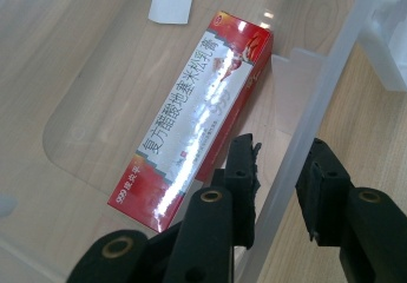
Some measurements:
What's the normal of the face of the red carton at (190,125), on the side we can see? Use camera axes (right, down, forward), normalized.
(-0.32, -0.19, -0.93)
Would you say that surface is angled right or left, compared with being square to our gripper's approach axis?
left
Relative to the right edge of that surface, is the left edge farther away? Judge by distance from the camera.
yes
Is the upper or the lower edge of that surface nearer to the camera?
lower
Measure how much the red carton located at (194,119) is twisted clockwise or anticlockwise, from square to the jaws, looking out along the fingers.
clockwise by 27 deg
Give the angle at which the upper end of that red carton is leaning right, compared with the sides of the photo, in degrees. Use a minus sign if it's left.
27
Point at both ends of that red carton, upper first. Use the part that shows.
(246,17) and (141,224)
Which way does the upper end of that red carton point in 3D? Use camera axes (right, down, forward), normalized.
(0.44, -0.90, 0.03)
